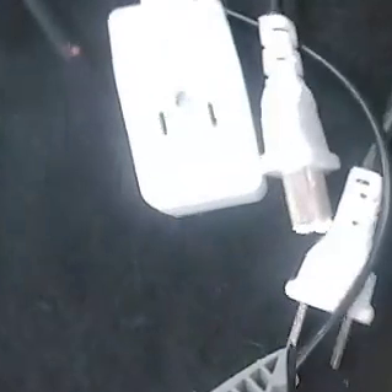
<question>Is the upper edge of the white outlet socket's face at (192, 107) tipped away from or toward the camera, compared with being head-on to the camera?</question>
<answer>Away</answer>
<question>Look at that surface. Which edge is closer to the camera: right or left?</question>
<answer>Right</answer>
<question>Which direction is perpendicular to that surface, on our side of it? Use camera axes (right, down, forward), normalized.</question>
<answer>[-0.32, -0.15, -0.94]</answer>
